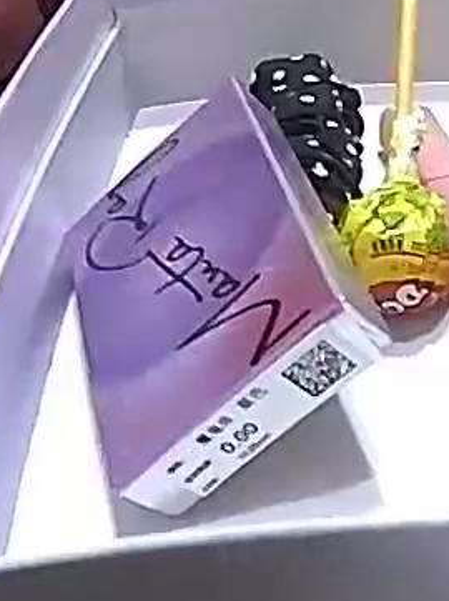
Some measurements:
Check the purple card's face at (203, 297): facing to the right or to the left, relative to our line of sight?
left
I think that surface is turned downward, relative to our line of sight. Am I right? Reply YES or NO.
NO
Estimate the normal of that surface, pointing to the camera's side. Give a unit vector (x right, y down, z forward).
[-0.65, -0.50, -0.56]
